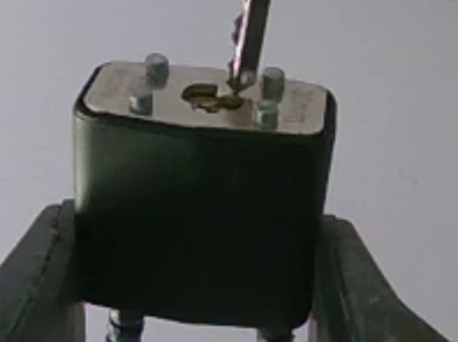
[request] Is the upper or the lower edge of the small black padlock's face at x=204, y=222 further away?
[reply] lower
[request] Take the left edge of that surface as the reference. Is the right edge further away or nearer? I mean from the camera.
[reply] nearer
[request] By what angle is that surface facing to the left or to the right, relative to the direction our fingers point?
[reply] left by 6 deg
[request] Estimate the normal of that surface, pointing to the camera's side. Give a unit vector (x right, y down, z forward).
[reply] [-0.12, 0.40, -0.91]
